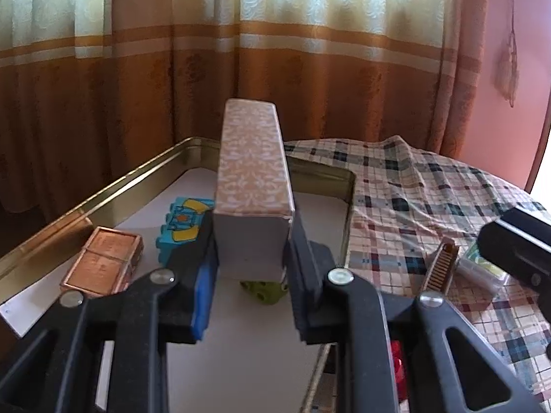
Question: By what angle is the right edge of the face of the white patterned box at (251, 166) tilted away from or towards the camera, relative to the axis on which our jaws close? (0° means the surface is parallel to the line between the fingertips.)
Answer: 1° away from the camera

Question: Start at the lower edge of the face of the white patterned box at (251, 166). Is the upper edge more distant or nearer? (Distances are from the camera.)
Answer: more distant

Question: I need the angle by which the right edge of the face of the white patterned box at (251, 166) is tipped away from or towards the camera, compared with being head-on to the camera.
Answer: 3° away from the camera

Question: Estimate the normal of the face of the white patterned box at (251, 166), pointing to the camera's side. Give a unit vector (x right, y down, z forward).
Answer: (0.08, -0.69, -0.72)

